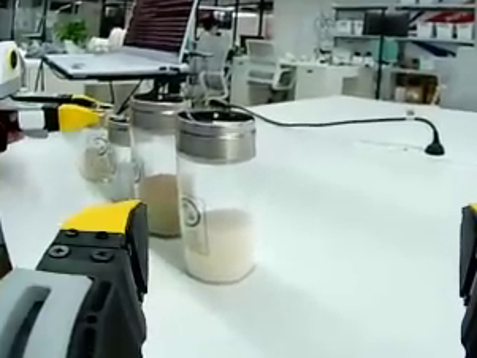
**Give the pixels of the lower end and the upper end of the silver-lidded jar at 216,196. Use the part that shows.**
214,282 and 221,109

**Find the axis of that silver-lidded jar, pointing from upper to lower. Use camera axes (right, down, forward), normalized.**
(-0.08, 0.93, 0.37)

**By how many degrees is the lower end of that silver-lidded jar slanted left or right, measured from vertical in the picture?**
2 degrees left

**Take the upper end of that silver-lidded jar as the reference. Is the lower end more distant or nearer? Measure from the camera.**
more distant

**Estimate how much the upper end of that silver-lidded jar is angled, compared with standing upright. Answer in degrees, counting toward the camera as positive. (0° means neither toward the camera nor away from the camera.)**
-1

